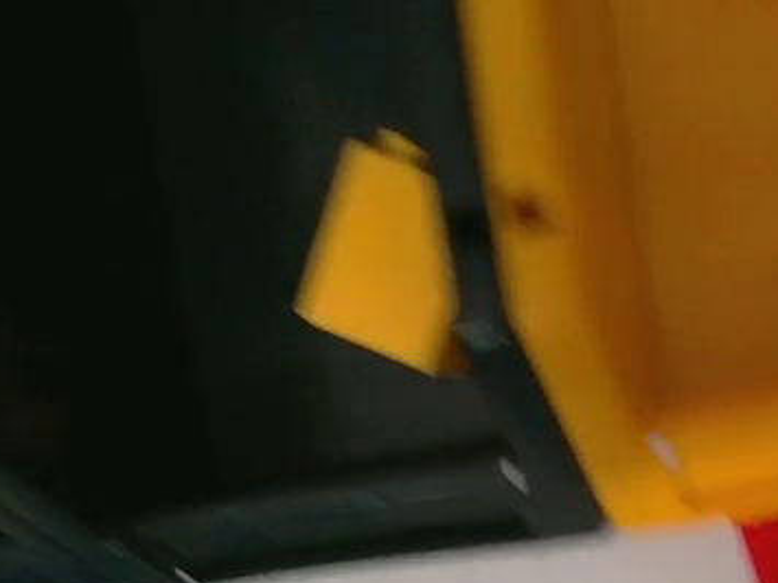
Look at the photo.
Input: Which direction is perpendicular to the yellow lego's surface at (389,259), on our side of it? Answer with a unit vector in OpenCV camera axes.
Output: x=-0.41, y=-0.13, z=-0.90
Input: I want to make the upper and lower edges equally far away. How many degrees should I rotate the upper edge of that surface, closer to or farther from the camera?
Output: Turn it 10 deg closer to the camera.
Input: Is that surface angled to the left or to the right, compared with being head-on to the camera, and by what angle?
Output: 25 deg left.
